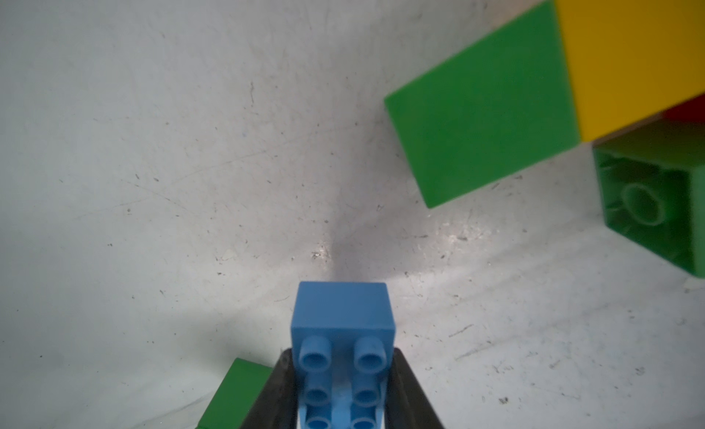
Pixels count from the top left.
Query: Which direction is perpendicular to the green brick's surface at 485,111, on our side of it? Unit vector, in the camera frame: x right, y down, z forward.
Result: [-0.14, 0.38, -0.91]
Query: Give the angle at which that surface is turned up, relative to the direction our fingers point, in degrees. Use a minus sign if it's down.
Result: 2
